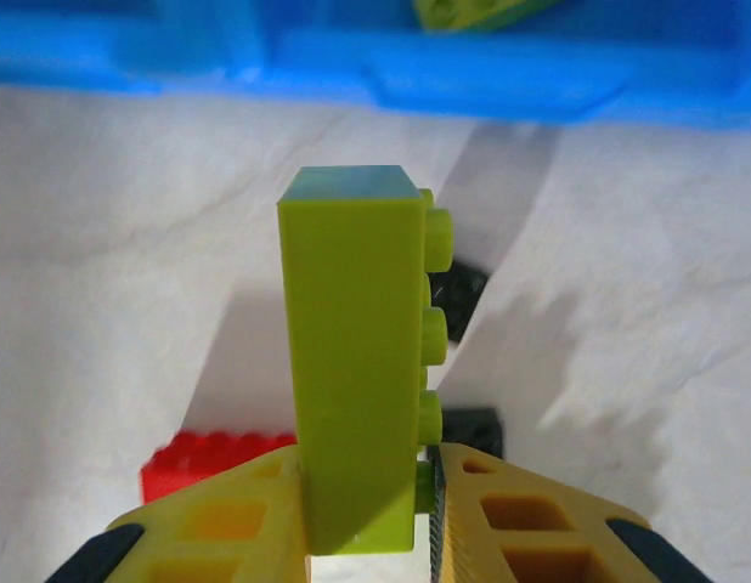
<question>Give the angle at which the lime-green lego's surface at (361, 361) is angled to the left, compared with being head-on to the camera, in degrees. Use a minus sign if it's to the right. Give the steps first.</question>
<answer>Normal (right, down, forward): [0.05, 0.34, -0.94]
Result: -2</answer>
